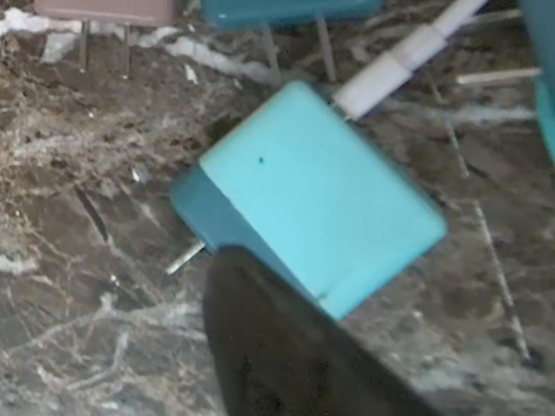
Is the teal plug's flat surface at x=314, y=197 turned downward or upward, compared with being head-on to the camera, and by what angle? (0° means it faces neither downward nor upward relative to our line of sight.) 8° down.
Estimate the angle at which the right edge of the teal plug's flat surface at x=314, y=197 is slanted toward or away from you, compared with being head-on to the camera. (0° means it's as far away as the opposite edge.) 2° toward.
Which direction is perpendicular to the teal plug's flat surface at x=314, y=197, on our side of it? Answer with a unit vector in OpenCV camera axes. [-0.07, 0.15, -0.99]
